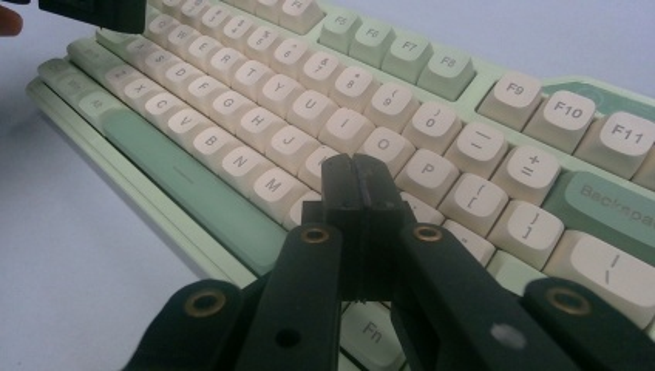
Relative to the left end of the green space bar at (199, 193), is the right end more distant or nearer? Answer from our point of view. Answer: nearer
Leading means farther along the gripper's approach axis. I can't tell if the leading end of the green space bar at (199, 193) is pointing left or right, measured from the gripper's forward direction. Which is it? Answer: left
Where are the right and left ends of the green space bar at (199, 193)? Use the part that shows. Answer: (278, 259) and (108, 116)
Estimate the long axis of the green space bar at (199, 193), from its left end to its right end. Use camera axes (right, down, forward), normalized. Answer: (0.77, 0.51, -0.38)
